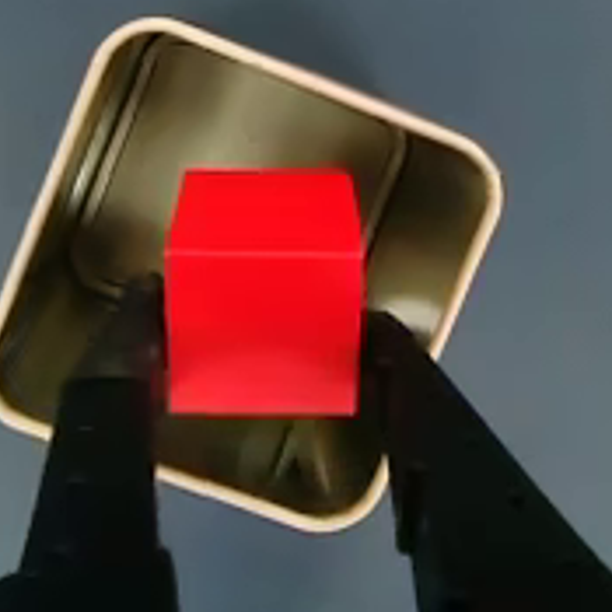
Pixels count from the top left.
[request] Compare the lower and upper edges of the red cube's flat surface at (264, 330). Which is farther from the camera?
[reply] the lower edge
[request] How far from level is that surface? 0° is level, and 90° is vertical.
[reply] 13 deg
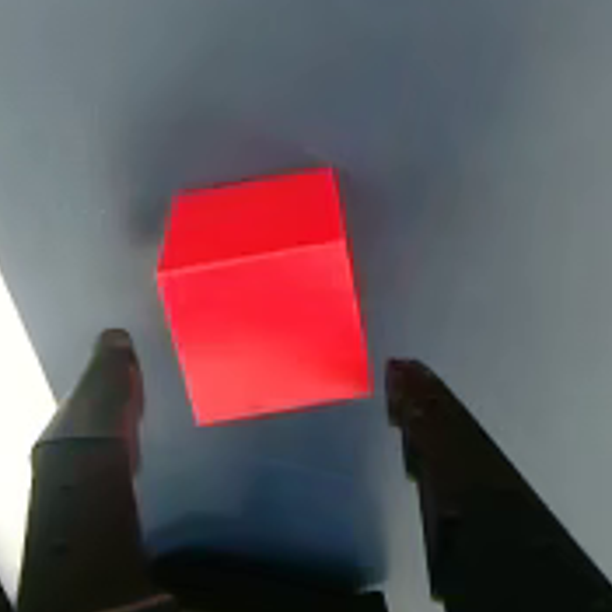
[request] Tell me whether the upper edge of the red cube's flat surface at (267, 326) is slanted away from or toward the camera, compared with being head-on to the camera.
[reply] toward the camera
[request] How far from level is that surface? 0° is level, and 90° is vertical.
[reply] 5 deg
